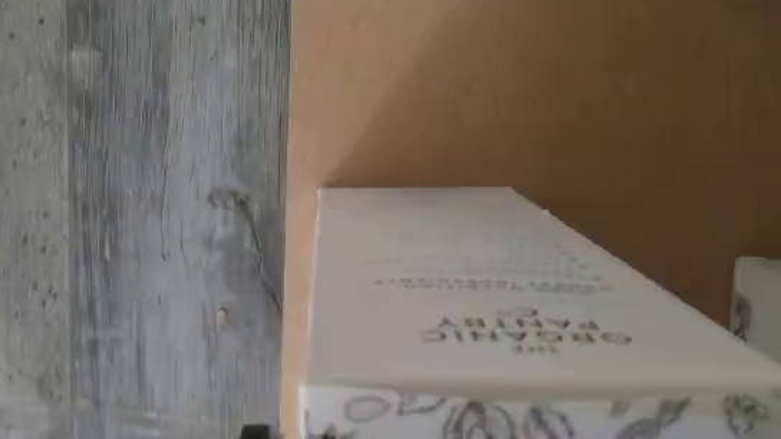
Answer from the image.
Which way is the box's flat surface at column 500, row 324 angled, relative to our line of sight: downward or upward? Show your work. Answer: Normal (right, down, forward): [0.00, -0.98, -0.17]
Result: upward
